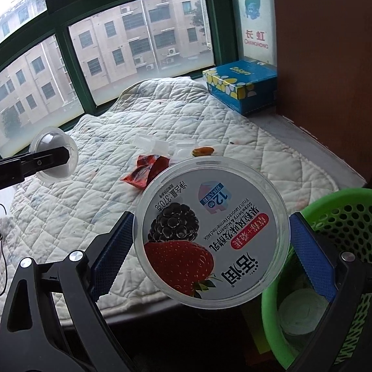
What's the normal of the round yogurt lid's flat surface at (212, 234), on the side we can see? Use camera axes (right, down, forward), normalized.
(-0.13, -0.24, -0.96)
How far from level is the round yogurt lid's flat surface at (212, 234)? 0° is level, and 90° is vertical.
27 degrees
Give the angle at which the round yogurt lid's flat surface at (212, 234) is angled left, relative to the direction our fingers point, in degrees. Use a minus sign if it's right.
1
